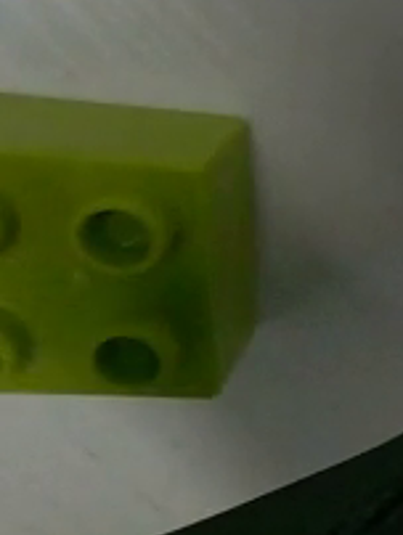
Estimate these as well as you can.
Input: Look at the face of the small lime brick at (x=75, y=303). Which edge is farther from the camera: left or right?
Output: the left edge
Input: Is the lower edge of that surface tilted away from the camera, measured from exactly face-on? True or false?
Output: true
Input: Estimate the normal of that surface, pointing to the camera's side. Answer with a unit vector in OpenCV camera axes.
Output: x=-0.32, y=0.40, z=-0.86
